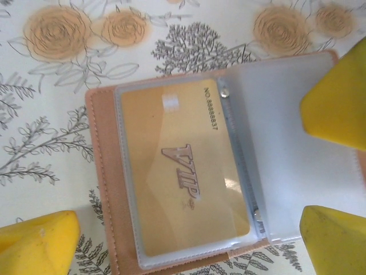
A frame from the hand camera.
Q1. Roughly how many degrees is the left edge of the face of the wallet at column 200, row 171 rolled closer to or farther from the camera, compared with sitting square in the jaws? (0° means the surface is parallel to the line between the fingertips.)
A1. 3 degrees closer.

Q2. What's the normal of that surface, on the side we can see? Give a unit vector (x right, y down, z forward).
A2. [0.03, -0.19, -0.98]

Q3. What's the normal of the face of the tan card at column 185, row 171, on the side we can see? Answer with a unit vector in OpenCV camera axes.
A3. [0.05, -0.20, -0.98]

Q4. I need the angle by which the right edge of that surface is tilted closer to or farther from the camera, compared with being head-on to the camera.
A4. 4 degrees farther.

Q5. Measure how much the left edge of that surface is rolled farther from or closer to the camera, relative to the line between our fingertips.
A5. 5 degrees closer.

